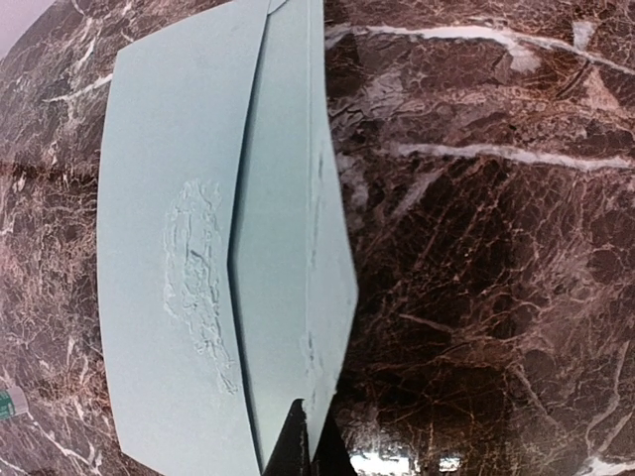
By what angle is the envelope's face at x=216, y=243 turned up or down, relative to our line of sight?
Down by 1 degree.
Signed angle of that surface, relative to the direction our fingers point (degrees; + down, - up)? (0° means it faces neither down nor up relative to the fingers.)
-25
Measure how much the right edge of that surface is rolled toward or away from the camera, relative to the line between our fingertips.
Toward by 20 degrees.
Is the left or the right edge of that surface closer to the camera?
Right.
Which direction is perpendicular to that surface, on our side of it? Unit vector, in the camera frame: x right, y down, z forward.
(-0.32, 0.00, -0.95)
